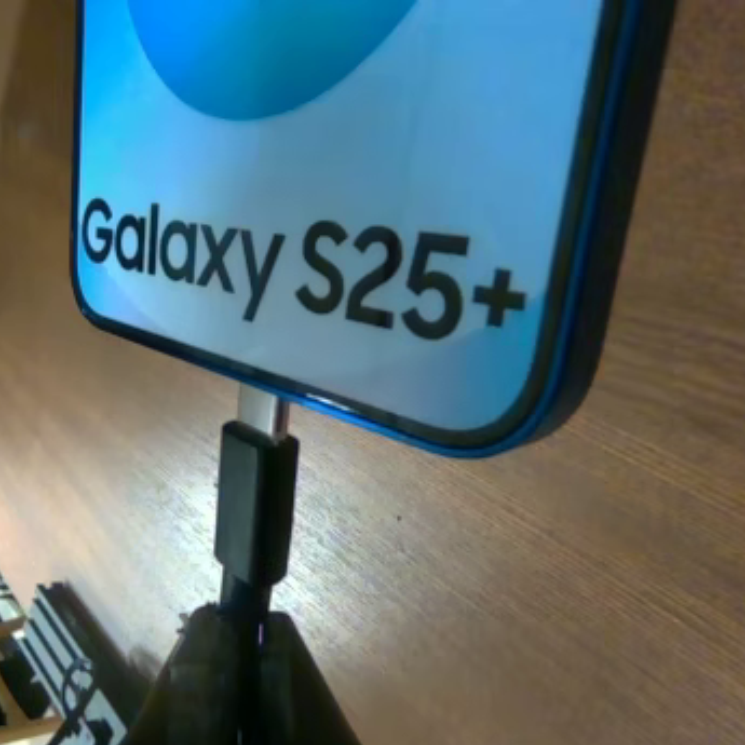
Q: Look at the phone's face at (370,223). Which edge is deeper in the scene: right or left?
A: left
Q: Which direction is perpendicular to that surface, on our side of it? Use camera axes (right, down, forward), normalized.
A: x=-0.59, y=0.08, z=-0.81
